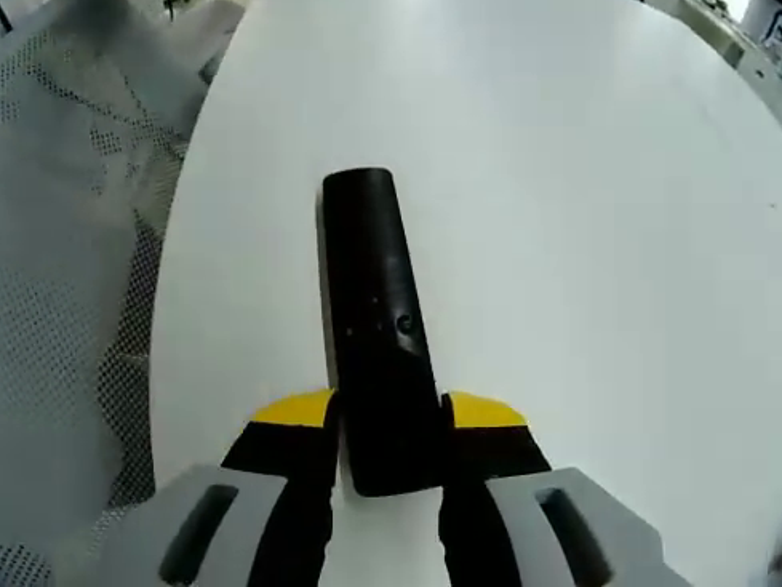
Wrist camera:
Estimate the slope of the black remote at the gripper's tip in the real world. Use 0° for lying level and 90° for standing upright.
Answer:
0 degrees
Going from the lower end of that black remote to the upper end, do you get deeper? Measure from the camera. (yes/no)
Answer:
yes
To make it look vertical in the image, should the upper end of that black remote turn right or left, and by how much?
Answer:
turn it 9 degrees right
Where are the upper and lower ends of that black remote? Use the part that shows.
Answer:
[356, 169] and [406, 493]
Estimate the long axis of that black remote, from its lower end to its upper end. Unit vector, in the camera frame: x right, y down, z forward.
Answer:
[-0.16, -0.93, 0.34]
